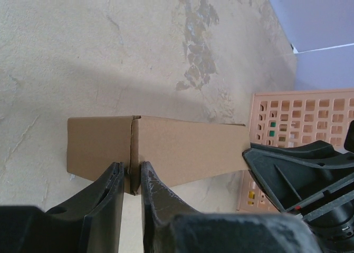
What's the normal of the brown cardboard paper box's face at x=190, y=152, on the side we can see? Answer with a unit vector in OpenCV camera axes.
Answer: (0.79, -0.02, -0.62)
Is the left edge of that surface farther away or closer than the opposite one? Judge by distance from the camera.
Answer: closer
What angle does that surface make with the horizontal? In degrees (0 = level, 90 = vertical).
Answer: 4°
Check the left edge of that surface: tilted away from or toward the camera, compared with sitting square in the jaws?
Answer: toward
